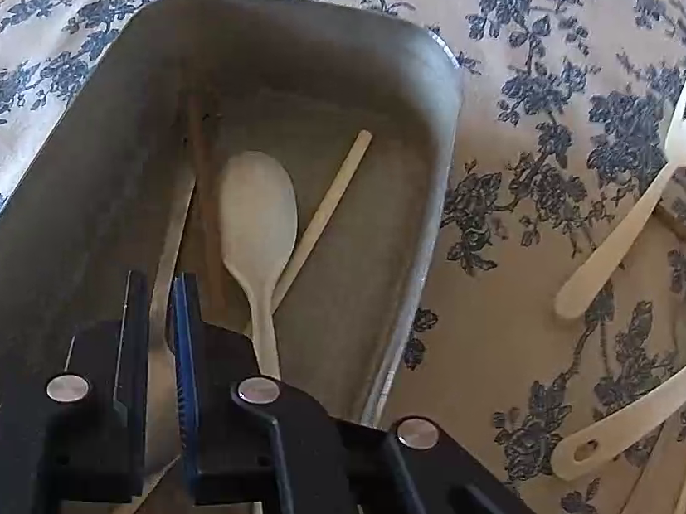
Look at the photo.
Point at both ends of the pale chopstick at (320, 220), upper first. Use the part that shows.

(367, 130) and (269, 307)

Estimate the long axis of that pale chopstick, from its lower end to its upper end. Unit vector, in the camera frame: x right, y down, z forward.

x=0.45, y=-0.83, z=0.33

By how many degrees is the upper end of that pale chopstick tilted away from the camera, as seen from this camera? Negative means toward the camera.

23

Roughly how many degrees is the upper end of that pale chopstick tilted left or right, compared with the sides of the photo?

29° right

